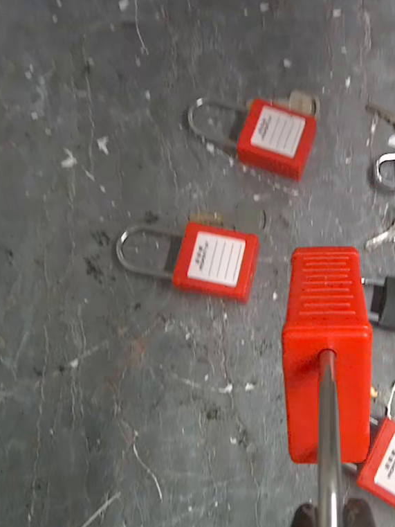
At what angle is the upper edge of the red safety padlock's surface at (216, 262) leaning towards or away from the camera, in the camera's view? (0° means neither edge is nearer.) Away by 17 degrees.
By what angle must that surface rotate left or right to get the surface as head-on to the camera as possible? Turn it right by 10 degrees.
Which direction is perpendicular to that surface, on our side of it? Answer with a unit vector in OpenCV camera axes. x=-0.20, y=-0.28, z=-0.94
